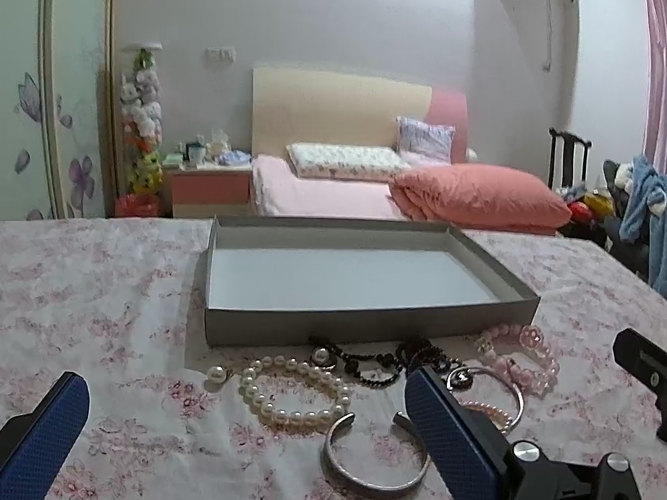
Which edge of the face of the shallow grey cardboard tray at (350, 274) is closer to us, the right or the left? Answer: Left.
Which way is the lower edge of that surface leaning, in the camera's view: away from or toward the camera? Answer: Toward.
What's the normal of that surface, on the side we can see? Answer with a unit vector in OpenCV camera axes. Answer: [0.13, -0.90, -0.42]
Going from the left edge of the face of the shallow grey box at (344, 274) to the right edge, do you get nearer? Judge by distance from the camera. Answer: Nope.
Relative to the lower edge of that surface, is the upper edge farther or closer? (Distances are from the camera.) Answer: Farther.
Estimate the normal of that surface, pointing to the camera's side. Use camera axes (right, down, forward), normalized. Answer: [0.13, -0.90, -0.42]
